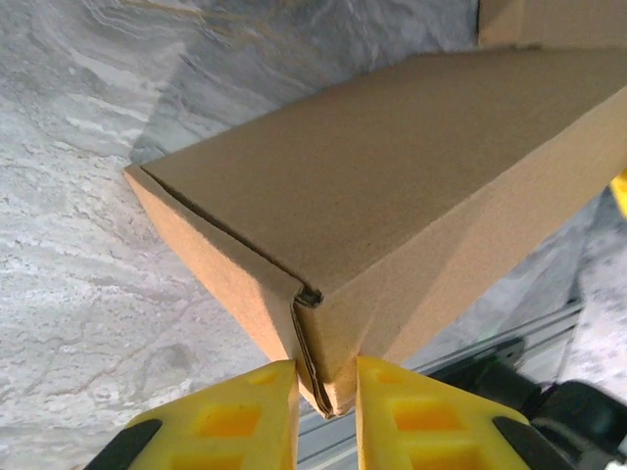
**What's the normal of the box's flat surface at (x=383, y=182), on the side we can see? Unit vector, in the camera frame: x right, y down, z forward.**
x=-0.20, y=-0.82, z=-0.53

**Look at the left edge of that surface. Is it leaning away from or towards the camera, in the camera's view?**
Away

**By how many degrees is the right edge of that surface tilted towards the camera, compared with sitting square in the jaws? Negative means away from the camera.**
11

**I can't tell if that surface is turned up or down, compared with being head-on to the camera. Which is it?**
Up

